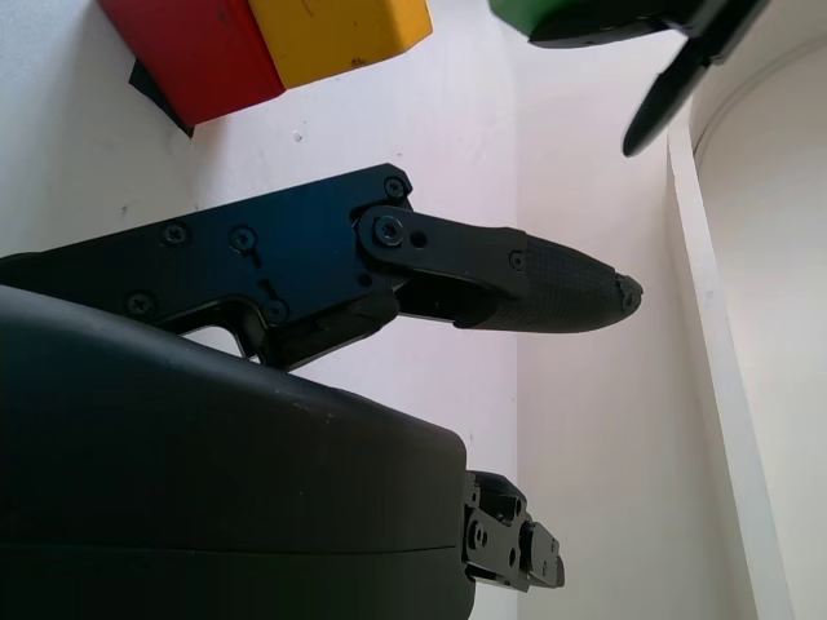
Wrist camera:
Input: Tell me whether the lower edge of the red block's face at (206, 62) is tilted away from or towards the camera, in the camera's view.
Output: away
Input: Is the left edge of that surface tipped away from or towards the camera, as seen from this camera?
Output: away
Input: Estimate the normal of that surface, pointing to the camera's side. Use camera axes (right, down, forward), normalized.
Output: x=-0.22, y=0.70, z=-0.68
